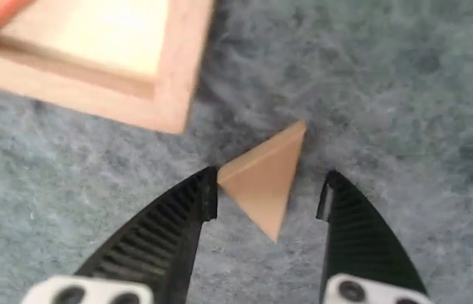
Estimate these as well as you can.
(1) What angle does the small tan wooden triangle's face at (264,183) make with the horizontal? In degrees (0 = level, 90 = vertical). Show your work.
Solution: Normal (right, down, forward): x=-0.04, y=0.53, z=-0.84
Up: x=-0.04, y=0.58, z=-0.81
Result: 3°.
